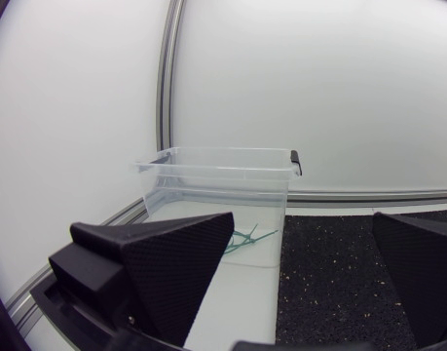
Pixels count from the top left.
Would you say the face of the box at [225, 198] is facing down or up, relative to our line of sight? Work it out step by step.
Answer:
Normal (right, down, forward): (-0.28, 0.52, -0.81)
Result: Down.
